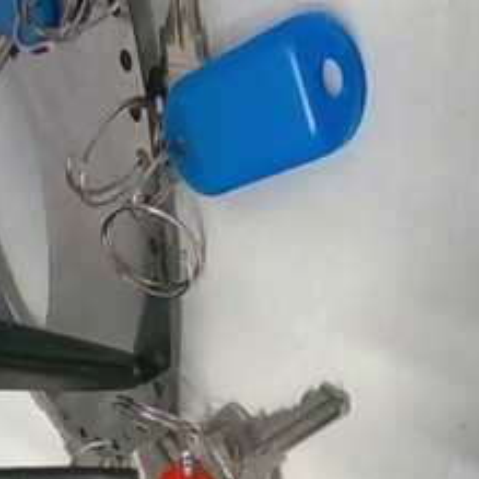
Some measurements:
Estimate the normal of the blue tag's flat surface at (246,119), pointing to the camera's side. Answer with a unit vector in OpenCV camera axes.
x=-0.72, y=0.25, z=-0.64
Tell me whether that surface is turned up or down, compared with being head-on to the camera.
down
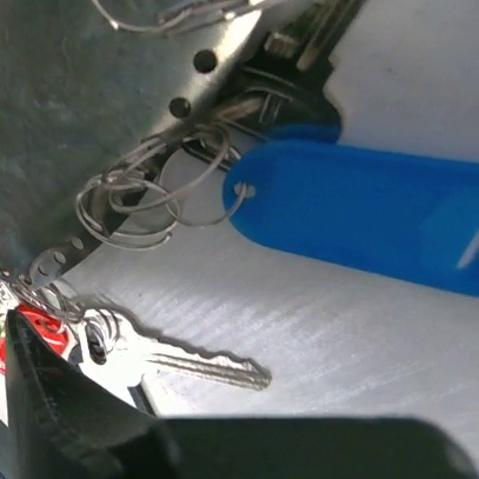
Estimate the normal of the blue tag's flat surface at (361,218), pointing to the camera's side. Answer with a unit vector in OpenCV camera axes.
x=-0.28, y=0.52, z=-0.81
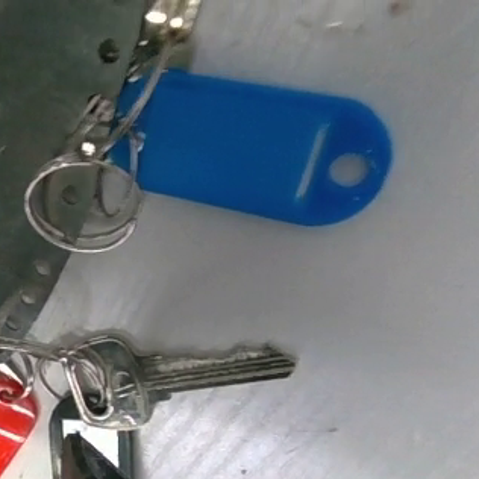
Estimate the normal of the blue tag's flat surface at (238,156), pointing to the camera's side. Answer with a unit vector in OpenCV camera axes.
x=-0.11, y=0.35, z=-0.93
